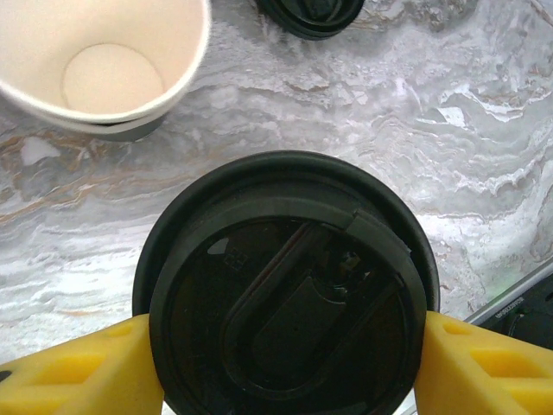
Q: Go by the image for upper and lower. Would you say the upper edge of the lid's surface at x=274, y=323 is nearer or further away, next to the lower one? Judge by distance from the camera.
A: nearer
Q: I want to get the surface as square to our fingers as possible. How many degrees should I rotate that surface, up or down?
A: turn it 17° down
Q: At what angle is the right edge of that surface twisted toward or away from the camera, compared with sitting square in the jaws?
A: 2° toward the camera
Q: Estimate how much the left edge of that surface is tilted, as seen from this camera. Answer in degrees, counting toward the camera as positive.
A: -4
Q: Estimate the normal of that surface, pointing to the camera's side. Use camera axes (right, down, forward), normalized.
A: x=-0.06, y=0.15, z=-0.99
